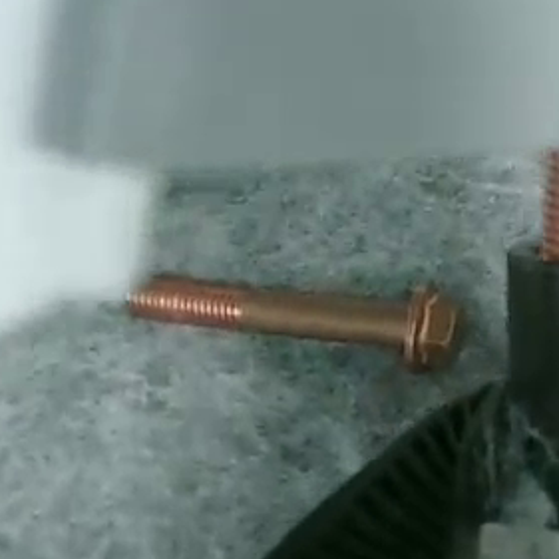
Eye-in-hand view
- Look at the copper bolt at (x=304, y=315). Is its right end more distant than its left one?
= no
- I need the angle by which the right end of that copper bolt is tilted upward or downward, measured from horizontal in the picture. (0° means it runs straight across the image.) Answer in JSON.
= {"direction": "down", "degrees": 7}
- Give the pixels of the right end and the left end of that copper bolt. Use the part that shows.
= (x=460, y=333) and (x=129, y=295)
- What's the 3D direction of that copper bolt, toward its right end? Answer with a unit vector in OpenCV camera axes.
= x=0.92, y=0.12, z=-0.36
